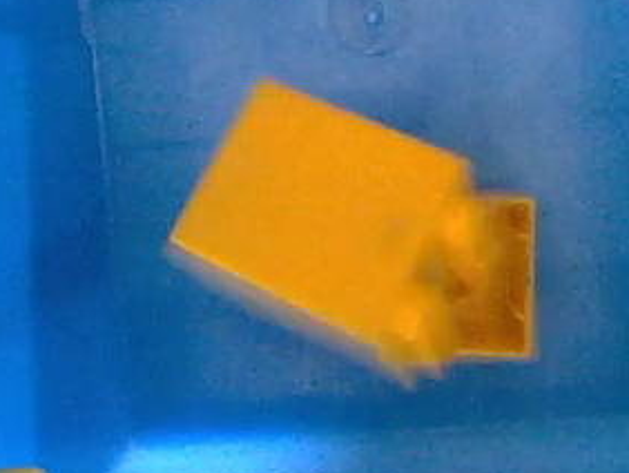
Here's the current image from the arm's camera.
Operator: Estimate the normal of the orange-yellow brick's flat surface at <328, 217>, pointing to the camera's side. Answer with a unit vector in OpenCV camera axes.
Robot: (-0.20, -0.30, -0.93)
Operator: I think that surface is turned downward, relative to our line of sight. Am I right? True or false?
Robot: false
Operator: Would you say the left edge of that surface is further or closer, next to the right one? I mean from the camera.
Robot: further
